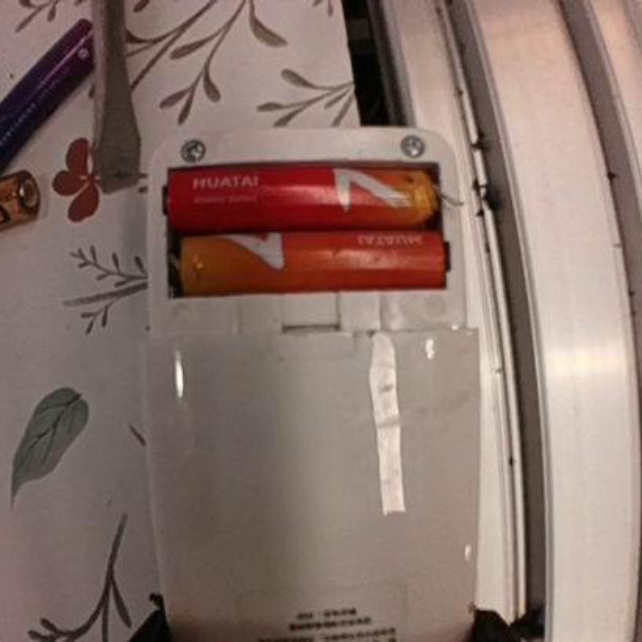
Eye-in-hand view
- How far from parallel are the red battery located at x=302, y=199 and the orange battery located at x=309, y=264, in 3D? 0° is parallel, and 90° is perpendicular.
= 3°
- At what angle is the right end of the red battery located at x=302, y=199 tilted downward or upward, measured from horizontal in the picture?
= 0°
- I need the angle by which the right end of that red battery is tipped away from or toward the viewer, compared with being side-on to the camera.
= Away from the viewer by 3°
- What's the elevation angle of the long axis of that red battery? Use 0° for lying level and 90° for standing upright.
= 8°
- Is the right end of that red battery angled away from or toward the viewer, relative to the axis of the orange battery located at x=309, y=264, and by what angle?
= 0°
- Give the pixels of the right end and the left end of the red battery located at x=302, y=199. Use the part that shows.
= x=438, y=204 and x=166, y=201
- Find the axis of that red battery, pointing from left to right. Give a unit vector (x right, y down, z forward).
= [1.00, 0.00, 0.09]
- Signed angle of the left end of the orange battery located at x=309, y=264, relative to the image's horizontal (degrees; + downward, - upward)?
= 2
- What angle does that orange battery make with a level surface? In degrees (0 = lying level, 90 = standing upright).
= 7°
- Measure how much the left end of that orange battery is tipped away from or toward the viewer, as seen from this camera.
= Toward the viewer by 3°
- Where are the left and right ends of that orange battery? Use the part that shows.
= x=172, y=272 and x=446, y=260
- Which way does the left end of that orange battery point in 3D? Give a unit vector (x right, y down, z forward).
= [-1.00, 0.05, -0.07]
